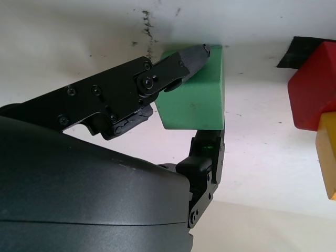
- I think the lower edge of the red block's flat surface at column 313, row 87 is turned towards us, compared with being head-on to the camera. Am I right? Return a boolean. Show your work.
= Normal (right, down, forward): (-0.99, -0.14, 0.04)
Result: true
